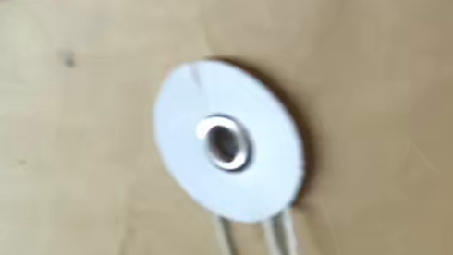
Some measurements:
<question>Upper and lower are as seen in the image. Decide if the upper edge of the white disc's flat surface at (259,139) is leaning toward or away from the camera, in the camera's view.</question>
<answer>toward the camera</answer>
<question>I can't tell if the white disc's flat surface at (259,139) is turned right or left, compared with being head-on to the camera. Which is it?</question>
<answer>left</answer>
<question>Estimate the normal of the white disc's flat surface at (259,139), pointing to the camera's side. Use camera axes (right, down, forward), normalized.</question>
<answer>x=-0.53, y=0.48, z=-0.70</answer>
